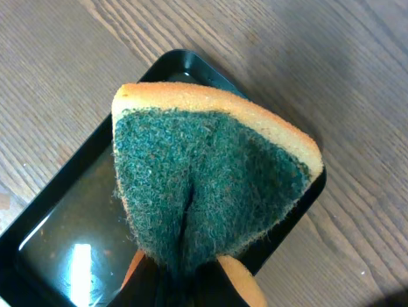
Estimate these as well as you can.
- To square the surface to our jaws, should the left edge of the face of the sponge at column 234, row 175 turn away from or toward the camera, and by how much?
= Turn it 12 deg toward the camera
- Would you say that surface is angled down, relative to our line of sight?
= Yes
